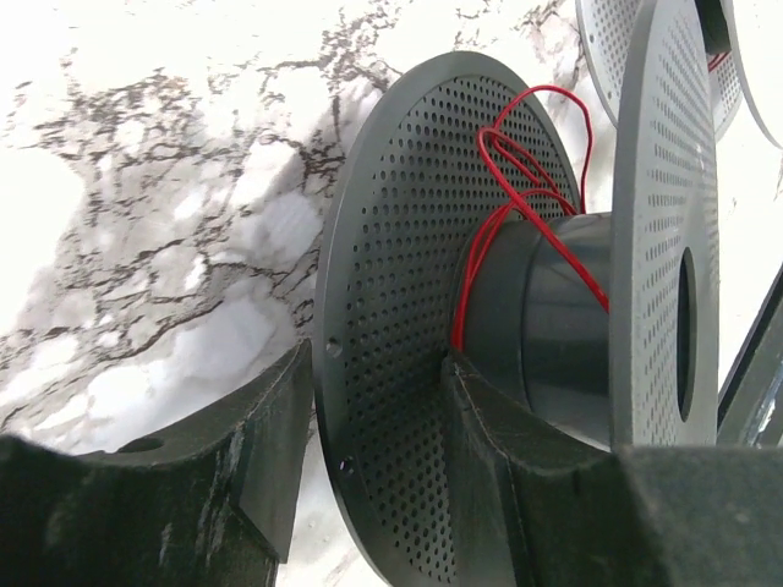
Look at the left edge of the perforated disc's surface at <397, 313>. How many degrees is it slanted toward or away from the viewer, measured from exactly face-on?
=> 47° toward
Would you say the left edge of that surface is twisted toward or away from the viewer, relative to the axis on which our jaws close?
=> toward
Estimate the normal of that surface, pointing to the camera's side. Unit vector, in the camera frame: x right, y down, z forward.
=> x=0.72, y=-0.02, z=-0.69
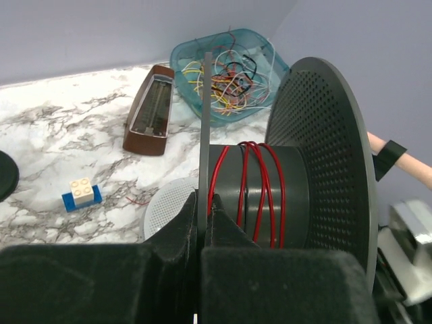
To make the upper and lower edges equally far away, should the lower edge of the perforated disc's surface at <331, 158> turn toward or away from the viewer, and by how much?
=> turn it 5° away from the viewer
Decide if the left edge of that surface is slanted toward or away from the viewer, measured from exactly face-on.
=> away
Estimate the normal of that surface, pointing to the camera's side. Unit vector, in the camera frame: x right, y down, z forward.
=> x=-0.99, y=-0.04, z=-0.11
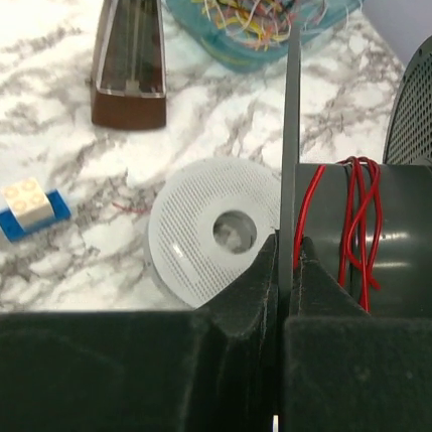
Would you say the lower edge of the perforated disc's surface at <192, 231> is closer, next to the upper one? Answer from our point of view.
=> yes
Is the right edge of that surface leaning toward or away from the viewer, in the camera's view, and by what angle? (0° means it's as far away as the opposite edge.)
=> 11° away
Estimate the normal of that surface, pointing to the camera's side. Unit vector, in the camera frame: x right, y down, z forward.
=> x=0.24, y=-0.29, z=-0.93
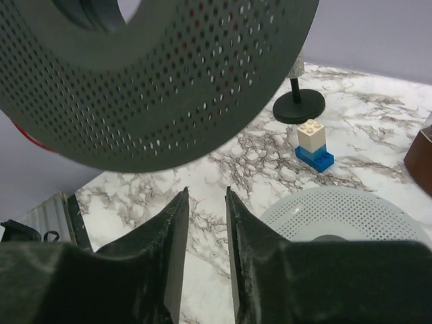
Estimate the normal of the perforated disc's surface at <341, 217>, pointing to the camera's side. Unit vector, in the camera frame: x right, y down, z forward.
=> x=-0.33, y=-0.69, z=-0.65
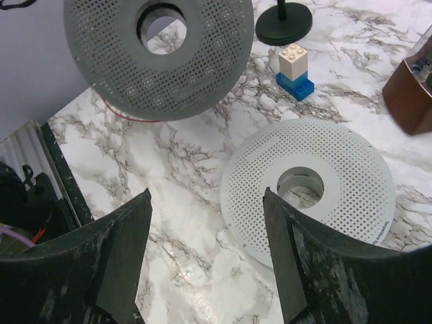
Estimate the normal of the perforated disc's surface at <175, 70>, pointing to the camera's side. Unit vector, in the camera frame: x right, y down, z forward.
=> x=0.04, y=0.24, z=-0.97
